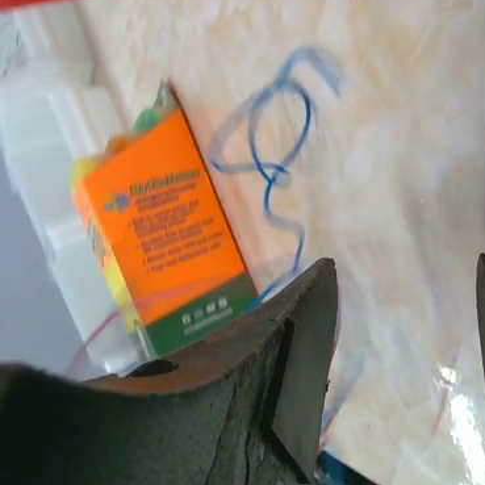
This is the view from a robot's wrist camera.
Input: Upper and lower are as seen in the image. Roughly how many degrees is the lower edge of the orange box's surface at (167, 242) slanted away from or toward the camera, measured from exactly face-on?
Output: 7 degrees toward the camera.
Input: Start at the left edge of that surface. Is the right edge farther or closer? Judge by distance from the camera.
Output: Farther.
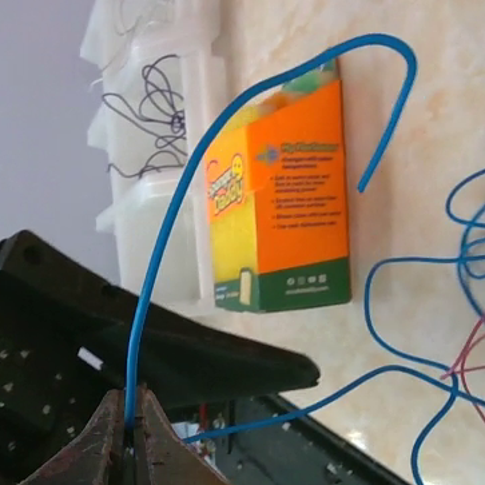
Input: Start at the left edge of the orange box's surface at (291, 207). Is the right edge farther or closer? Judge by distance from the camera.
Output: Farther.
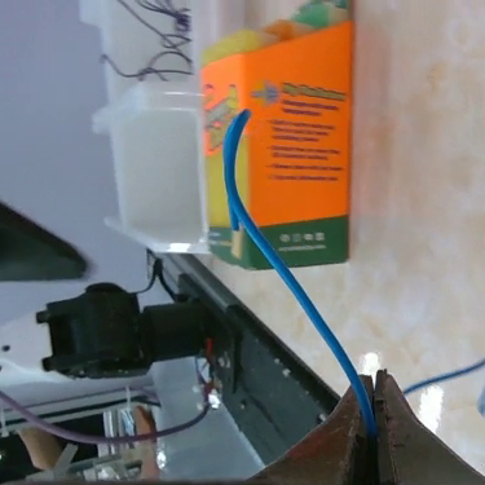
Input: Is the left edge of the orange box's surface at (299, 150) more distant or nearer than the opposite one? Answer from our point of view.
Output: Nearer.
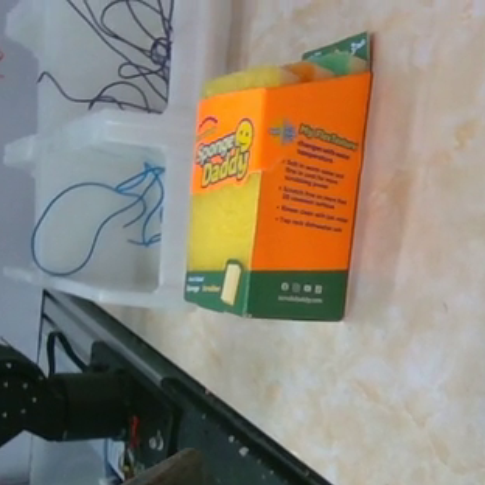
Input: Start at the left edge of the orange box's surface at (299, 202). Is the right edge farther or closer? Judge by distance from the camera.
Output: Farther.
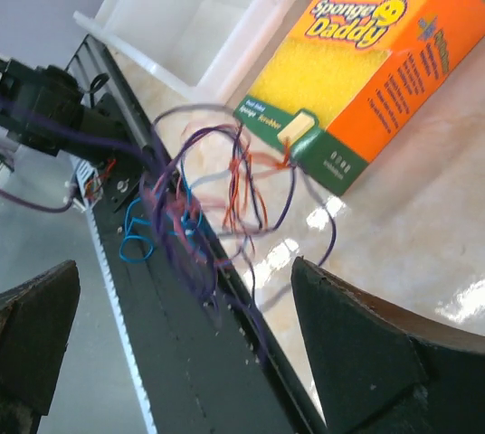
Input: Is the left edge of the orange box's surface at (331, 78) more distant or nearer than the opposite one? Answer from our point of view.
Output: More distant.
